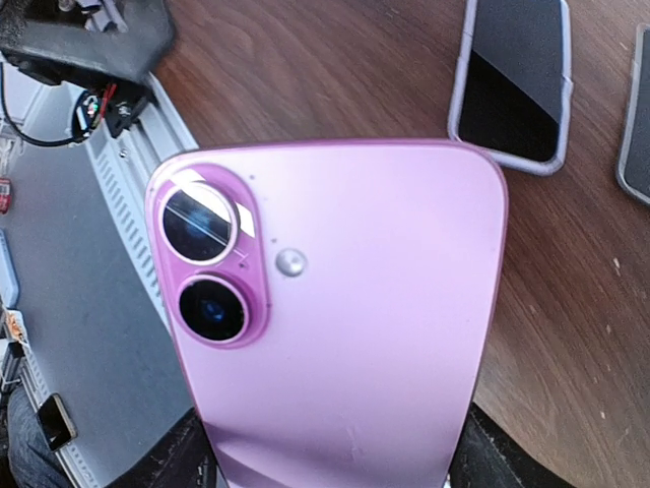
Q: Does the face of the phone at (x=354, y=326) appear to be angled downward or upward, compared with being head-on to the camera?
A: down
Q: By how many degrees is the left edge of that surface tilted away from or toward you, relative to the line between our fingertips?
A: away by 2°
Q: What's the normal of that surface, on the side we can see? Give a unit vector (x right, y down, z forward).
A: [-0.06, 0.28, -0.96]
